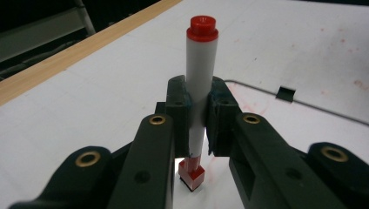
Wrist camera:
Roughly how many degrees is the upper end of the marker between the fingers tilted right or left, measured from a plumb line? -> 6 degrees right.
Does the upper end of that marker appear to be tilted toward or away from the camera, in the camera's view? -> Toward.
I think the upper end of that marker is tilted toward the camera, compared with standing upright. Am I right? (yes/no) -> No.
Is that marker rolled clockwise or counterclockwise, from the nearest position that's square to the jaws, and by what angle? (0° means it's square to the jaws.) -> 2 degrees clockwise.
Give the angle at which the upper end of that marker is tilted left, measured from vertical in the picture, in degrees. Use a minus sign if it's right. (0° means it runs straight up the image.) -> -5
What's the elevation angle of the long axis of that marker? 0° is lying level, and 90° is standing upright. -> 74 degrees.
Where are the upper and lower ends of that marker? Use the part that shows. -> [204, 15] and [190, 190]
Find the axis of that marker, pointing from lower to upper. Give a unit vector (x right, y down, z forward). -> (0.03, -0.86, -0.52)
